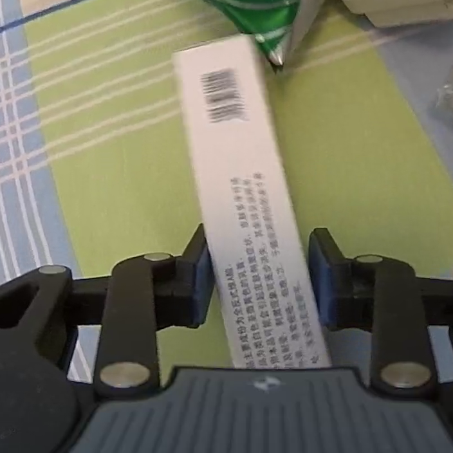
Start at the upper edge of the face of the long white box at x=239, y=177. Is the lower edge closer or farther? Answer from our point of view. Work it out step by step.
Normal (right, down, forward): x=-0.07, y=-0.19, z=-0.98
Result: closer
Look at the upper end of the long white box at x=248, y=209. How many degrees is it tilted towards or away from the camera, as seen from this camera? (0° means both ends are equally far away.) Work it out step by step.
Ends: upper x=211, y=40; lower x=287, y=376
Axis, lower to upper (right, down, forward): x=-0.20, y=-0.96, z=0.19
Result: away by 14°
